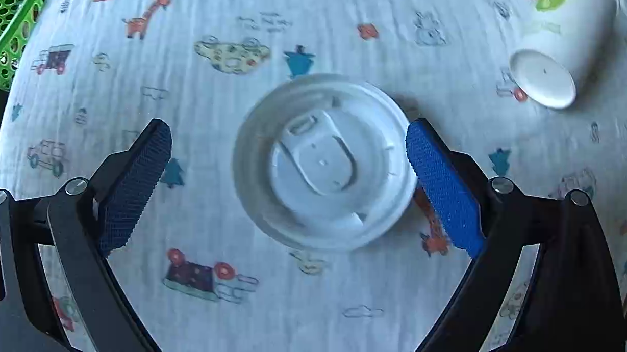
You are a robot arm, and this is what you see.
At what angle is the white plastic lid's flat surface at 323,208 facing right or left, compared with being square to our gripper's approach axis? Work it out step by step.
Normal (right, down, forward): x=-0.01, y=0.03, z=-1.00
Fingers: x=-0.08, y=-0.65, z=0.76
Result: 7 deg left
